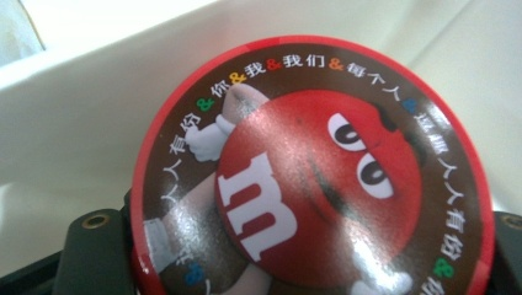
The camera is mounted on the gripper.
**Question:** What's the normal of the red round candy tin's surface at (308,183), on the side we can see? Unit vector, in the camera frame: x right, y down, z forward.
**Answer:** x=-0.01, y=-0.27, z=-0.96

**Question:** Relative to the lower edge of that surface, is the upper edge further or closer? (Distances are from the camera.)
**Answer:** Further.

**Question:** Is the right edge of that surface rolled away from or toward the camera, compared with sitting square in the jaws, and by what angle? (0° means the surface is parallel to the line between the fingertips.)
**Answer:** 1 deg toward the camera.

